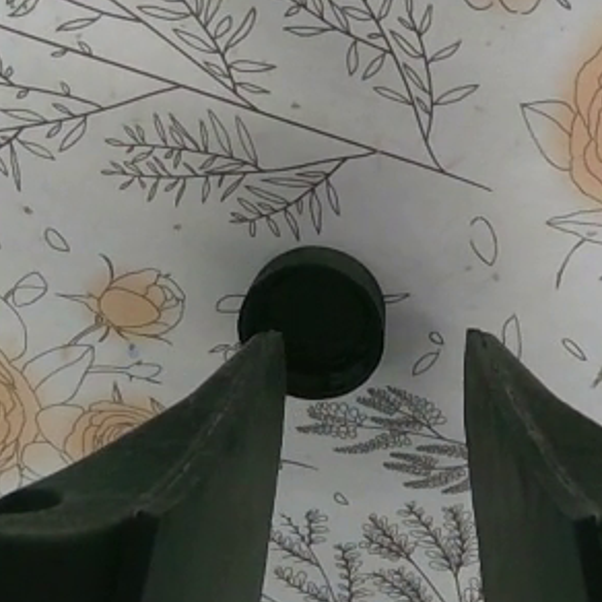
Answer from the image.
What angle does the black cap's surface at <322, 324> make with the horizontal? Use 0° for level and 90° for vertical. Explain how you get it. Normal (right, down, forward): x=-0.16, y=0.37, z=-0.92
Up: x=-0.13, y=0.46, z=-0.88
Result: 6 deg
